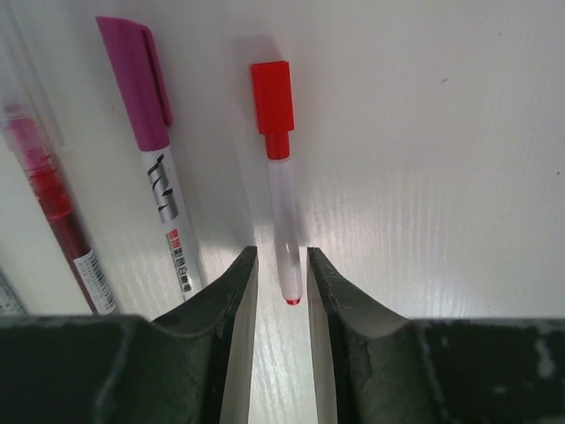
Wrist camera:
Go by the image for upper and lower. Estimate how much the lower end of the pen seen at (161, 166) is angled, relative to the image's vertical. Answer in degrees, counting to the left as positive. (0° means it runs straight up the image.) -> -14
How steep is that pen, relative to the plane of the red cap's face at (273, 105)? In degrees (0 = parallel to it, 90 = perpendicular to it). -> 5 deg
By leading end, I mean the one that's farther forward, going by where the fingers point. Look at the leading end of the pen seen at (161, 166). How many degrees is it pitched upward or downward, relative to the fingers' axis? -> Up by 65 deg
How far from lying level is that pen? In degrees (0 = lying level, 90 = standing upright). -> 1 deg
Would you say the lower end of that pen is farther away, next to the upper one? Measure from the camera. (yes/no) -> Yes
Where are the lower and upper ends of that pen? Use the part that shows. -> (194, 297) and (124, 15)
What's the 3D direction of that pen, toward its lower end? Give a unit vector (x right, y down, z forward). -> (0.09, 0.90, 0.42)
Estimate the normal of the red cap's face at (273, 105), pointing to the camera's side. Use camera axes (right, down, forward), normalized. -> (0.20, 0.47, -0.86)
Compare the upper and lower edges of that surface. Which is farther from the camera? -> Lower
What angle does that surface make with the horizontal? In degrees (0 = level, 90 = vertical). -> 4 deg
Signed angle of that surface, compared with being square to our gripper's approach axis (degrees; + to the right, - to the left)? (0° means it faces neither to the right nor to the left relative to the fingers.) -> 13
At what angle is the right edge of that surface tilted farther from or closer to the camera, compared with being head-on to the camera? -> Farther by 10 deg
